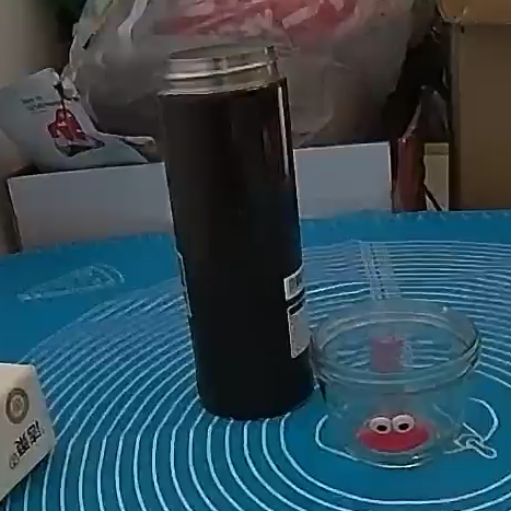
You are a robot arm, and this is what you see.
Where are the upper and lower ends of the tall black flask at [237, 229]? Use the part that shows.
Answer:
[221, 39] and [256, 420]
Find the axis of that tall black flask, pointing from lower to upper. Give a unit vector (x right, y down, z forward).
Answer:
(-0.08, -0.95, -0.31)
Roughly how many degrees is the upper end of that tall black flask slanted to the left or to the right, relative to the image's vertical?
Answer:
To the left by 5 deg.
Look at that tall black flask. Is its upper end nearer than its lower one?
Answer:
Yes.
